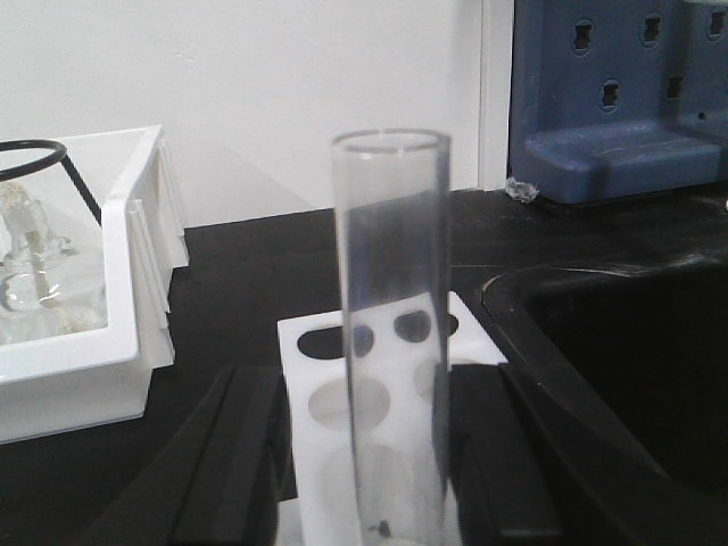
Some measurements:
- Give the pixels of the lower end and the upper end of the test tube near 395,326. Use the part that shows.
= 399,545 and 392,129
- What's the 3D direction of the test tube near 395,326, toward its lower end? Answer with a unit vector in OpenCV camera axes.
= x=0.03, y=0.96, z=0.28
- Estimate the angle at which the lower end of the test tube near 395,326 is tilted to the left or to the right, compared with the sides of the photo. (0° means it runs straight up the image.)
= Right by 1 degree
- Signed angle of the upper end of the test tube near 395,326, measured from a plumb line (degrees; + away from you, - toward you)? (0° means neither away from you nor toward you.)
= 12
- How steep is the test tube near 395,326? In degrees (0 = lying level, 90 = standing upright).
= 78 degrees
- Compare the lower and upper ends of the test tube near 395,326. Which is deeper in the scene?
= Lower
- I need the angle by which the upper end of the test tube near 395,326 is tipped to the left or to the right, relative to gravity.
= Right by 4 degrees
